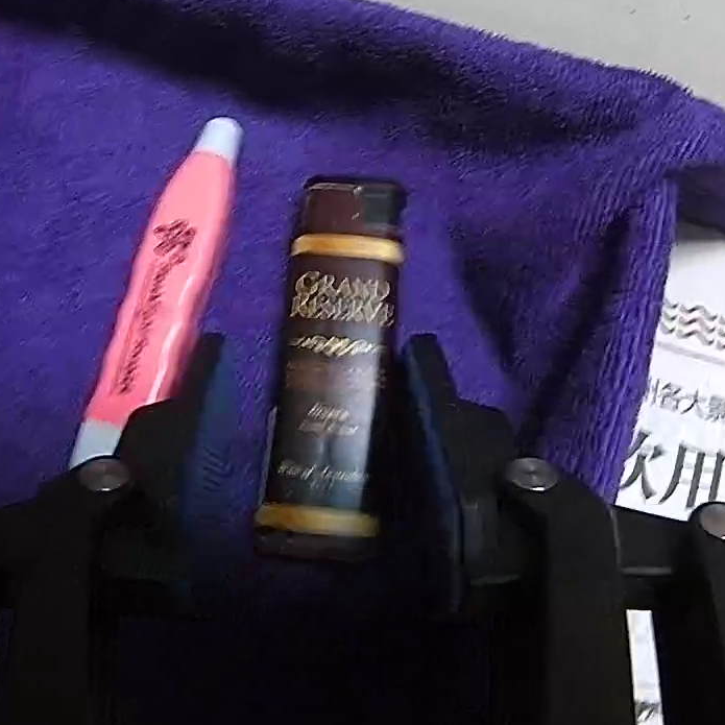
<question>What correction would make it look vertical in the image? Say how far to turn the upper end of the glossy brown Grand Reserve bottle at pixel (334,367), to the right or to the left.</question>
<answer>turn it 9 degrees to the left</answer>
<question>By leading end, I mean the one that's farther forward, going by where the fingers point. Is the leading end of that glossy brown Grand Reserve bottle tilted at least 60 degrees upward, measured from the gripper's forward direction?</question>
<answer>no</answer>
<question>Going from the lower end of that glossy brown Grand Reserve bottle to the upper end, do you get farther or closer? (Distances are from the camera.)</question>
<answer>farther</answer>
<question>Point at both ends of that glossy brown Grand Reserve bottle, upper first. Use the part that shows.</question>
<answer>(362,176) and (304,556)</answer>
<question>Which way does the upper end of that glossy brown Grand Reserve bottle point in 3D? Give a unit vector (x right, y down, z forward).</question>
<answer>(0.13, -0.96, 0.27)</answer>
